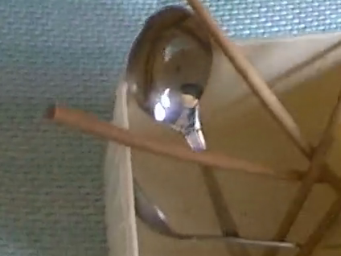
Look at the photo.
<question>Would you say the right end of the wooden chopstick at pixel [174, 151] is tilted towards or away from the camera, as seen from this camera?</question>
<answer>away from the camera</answer>
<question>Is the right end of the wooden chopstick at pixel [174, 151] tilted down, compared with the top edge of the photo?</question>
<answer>yes</answer>
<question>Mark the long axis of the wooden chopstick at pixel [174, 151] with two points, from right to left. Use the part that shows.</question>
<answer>[305, 175] and [47, 109]</answer>
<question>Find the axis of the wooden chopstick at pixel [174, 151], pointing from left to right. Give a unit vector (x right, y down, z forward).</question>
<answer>[0.68, 0.23, 0.70]</answer>
